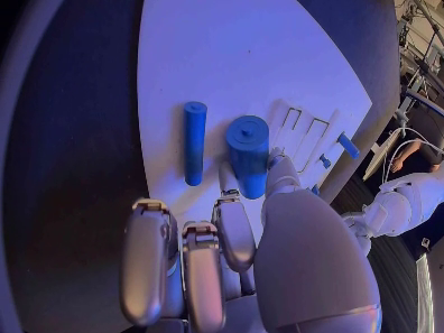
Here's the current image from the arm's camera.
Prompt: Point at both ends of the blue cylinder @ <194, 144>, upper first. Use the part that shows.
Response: <196, 101> and <194, 185>

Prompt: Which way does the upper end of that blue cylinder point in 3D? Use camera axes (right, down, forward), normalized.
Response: x=0.12, y=-0.77, z=-0.63

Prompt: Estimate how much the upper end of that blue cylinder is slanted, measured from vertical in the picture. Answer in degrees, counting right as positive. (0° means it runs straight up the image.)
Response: 1

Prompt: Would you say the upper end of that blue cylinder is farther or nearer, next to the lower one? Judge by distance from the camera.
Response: Nearer

